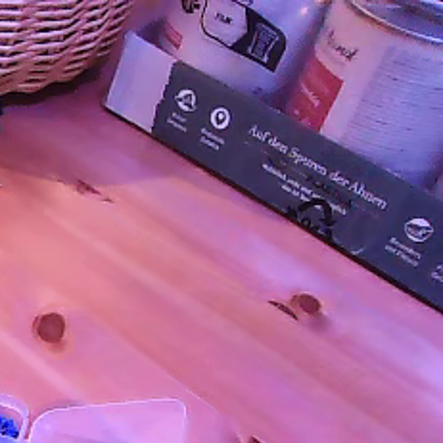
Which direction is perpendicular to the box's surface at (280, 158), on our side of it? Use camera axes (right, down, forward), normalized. [-0.54, 0.27, -0.80]
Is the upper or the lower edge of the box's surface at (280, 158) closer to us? upper
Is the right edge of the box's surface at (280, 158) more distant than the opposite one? no
